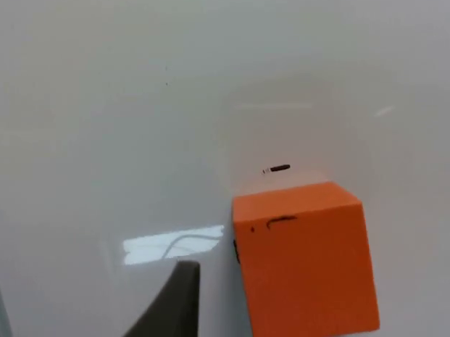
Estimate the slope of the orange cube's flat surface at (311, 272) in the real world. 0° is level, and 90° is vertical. 1°
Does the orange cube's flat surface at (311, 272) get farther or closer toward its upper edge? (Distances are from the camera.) closer
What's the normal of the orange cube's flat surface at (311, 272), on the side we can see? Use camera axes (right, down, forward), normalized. (-0.02, 0.09, -1.00)
